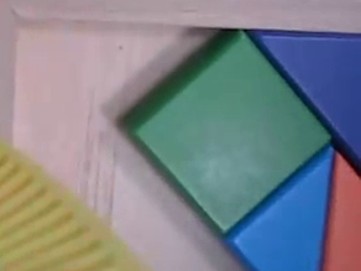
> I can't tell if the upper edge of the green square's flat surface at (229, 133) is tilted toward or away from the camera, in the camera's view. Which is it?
toward
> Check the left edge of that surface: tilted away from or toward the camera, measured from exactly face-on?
toward
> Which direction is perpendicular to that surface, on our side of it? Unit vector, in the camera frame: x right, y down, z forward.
x=0.39, y=0.28, z=-0.88
